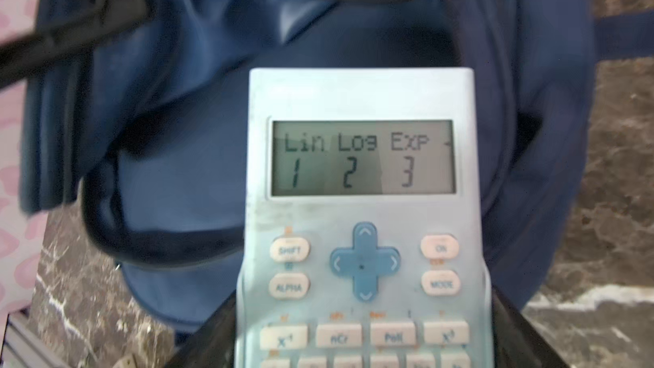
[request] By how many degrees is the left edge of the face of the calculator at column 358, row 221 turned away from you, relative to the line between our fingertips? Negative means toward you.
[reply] 1
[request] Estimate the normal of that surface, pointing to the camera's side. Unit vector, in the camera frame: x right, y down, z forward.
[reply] (-0.13, 0.06, -0.99)
